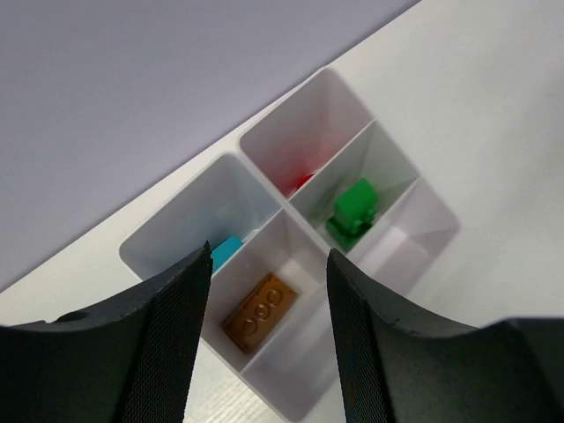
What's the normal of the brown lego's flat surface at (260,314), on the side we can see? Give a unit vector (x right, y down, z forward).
(0.10, -0.28, -0.95)
